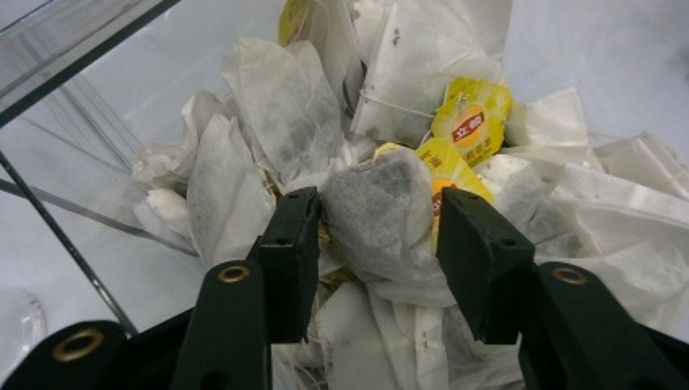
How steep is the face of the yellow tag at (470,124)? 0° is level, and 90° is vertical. 49°.
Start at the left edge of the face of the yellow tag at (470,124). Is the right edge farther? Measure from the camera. Yep.
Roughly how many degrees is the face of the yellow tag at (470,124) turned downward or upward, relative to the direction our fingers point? 7° downward.
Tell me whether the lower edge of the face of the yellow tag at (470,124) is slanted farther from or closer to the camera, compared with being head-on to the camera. Farther from the camera.
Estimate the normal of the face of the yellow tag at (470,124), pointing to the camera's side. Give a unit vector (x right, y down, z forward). (0.43, 0.37, -0.82)
